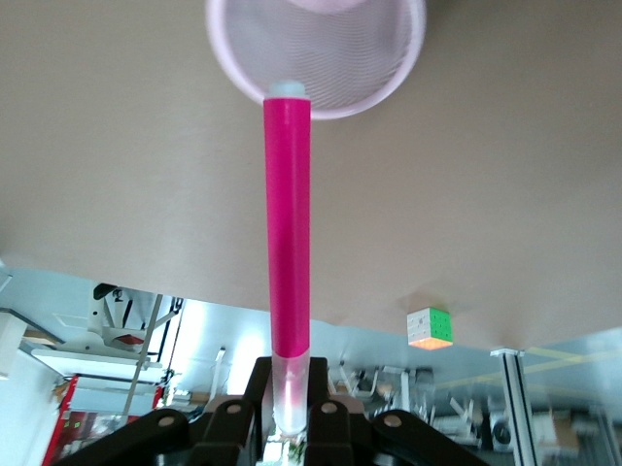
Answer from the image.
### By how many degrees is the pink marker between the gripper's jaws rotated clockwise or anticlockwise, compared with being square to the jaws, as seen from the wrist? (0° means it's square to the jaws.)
2 degrees clockwise.

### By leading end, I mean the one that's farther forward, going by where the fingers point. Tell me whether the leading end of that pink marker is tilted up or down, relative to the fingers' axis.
Down.

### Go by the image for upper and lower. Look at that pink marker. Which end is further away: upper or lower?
The lower end.

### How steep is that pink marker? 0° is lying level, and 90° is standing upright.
40 degrees.

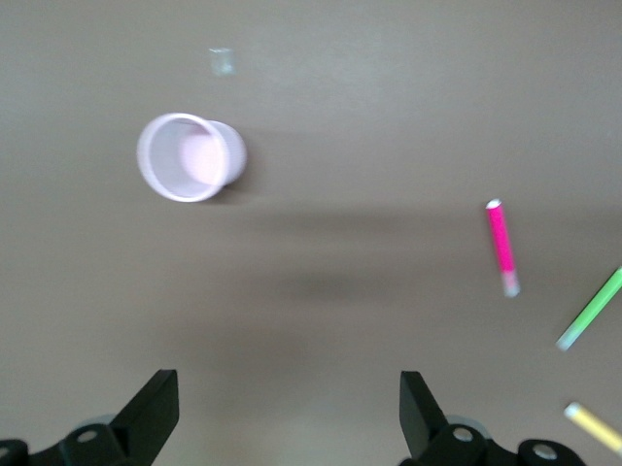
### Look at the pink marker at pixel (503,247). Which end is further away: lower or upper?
The lower end.

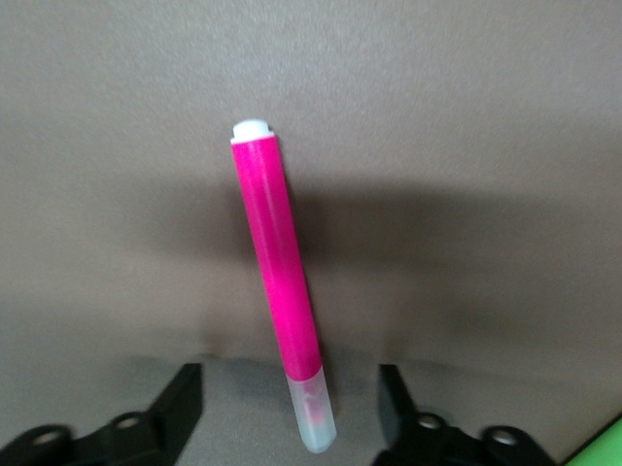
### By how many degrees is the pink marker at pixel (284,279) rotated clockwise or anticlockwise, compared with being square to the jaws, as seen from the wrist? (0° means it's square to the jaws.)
10 degrees anticlockwise.

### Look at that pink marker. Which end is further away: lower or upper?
The lower end.

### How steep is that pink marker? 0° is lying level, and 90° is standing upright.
1 degree.

